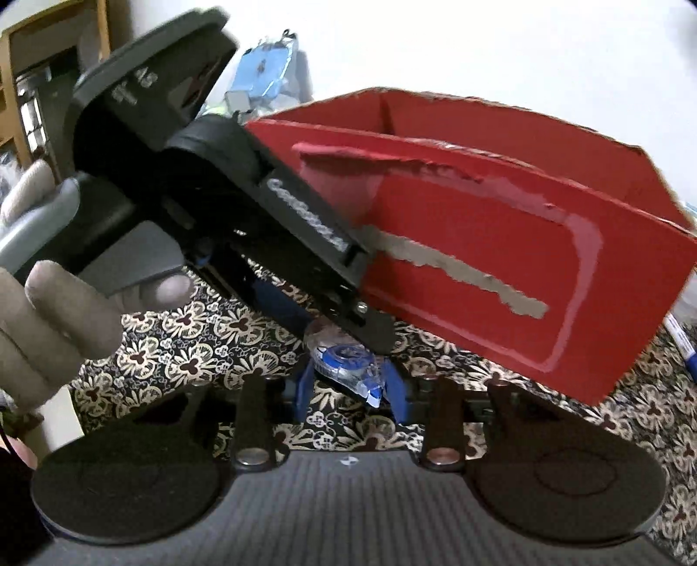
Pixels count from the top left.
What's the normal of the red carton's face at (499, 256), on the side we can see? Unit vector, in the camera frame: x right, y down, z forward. x=-0.61, y=0.57, z=-0.55
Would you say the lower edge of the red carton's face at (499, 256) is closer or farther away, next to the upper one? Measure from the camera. Farther away
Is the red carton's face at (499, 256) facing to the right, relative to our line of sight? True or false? False
